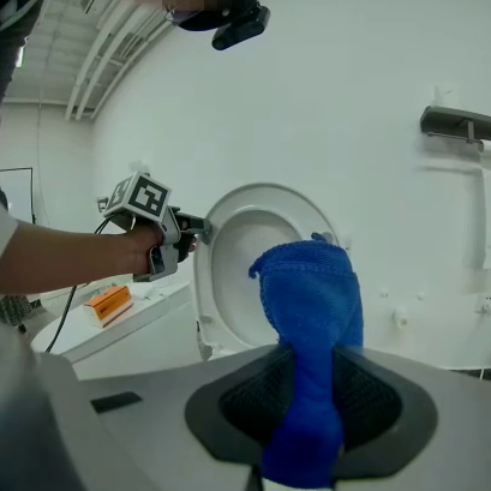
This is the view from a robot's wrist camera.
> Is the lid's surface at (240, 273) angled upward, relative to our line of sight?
No
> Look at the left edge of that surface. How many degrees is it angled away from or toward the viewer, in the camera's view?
Away by 37°
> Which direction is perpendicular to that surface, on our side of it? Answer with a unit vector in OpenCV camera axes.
[-0.57, 0.10, -0.82]
